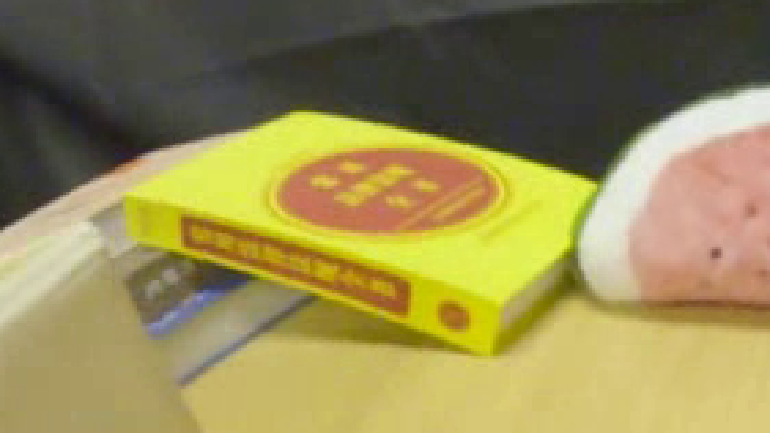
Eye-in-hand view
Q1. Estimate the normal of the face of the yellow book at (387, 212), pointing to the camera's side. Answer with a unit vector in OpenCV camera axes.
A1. (0.06, -0.87, -0.49)

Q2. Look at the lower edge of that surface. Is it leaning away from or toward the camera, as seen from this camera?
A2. toward the camera

